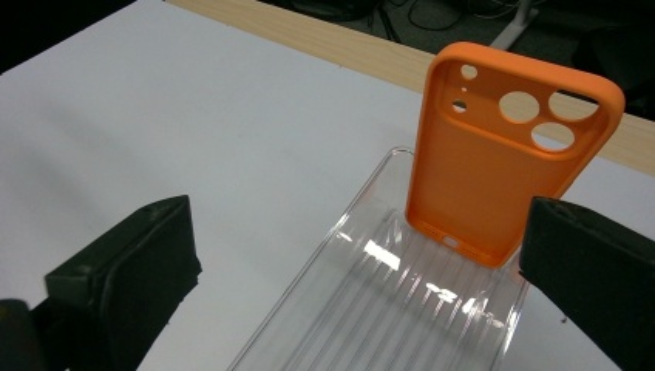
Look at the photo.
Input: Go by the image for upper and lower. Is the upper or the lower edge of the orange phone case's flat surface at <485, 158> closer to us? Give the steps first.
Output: Normal (right, down, forward): x=-0.58, y=0.67, z=-0.46
Result: The upper edge.
